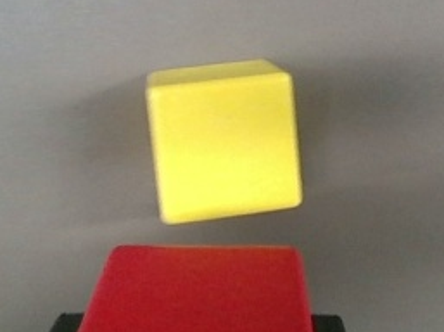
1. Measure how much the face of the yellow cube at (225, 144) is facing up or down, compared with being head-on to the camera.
down by 14 deg
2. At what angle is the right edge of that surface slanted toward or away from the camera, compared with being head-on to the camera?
away by 7 deg
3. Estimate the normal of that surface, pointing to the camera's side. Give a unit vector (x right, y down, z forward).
[0.11, 0.27, -0.96]
